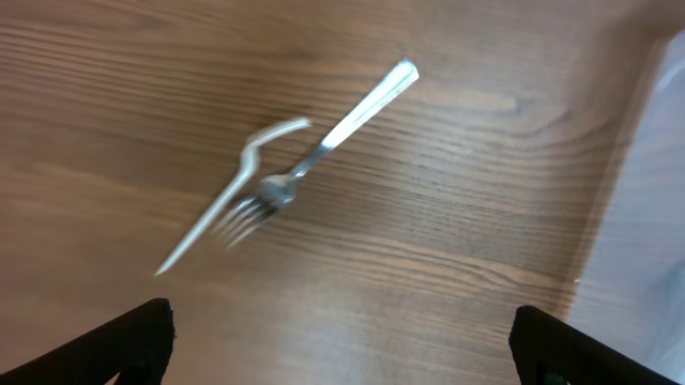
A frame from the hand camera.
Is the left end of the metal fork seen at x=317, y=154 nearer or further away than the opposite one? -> Further away
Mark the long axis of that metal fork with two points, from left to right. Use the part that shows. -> x=221, y=243 and x=414, y=65
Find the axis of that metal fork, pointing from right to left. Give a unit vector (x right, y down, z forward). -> [-0.74, 0.66, 0.15]
